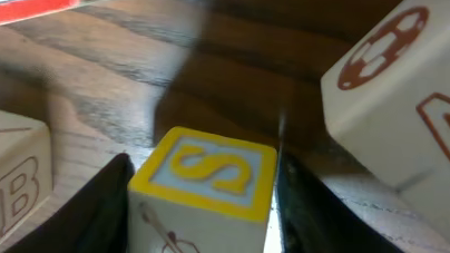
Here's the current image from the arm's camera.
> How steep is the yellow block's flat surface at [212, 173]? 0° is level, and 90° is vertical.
88 degrees
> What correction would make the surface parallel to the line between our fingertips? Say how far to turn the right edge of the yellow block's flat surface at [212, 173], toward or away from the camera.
Turn it toward the camera by 5 degrees
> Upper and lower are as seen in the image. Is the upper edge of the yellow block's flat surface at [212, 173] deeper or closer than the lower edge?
Deeper
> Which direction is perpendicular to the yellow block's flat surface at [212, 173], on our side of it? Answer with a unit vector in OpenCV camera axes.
(0.12, -0.86, -0.50)
